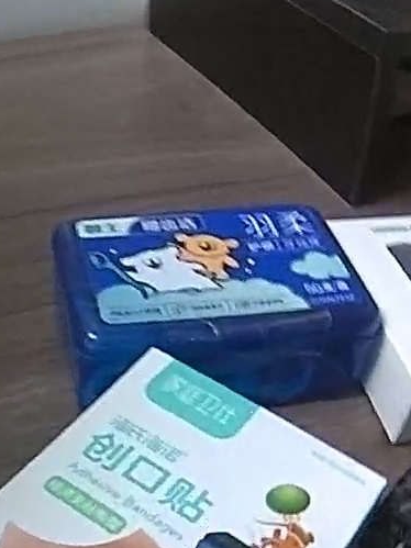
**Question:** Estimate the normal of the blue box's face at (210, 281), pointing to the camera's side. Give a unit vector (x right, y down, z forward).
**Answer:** (0.13, -0.78, -0.62)

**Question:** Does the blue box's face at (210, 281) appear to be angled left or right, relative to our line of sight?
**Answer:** Right.

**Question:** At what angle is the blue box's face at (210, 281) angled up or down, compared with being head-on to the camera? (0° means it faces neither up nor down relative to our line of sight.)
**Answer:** Up by 51°.

